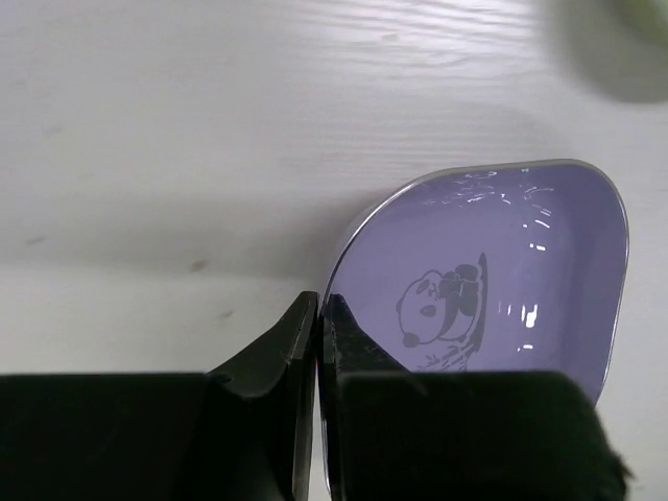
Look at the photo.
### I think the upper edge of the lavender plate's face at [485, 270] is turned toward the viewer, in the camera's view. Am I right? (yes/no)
Yes.

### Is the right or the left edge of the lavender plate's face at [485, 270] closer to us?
The left edge.

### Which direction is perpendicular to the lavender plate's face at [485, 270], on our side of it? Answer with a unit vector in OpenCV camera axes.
x=0.13, y=0.26, z=-0.96

